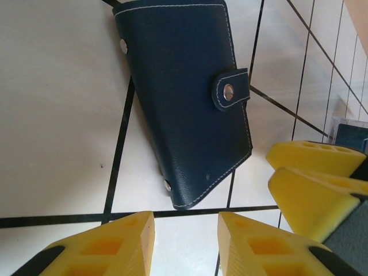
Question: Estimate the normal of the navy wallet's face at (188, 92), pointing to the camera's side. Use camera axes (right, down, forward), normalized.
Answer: (0.66, 0.08, -0.75)

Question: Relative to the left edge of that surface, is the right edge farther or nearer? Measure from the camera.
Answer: farther

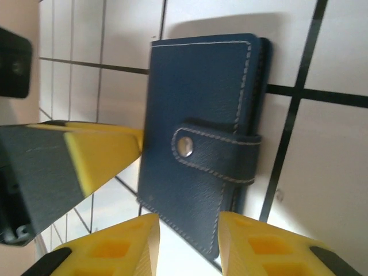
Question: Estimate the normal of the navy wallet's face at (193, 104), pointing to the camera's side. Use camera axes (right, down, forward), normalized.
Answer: (-0.71, 0.04, -0.71)

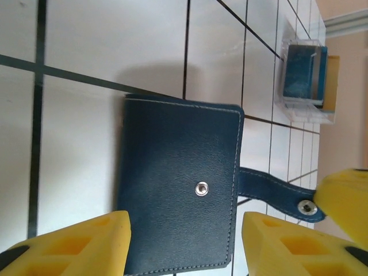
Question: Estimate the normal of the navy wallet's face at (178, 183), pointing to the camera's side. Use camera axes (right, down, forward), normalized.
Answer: (0.28, 0.04, -0.96)

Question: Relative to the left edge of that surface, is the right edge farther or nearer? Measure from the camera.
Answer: farther

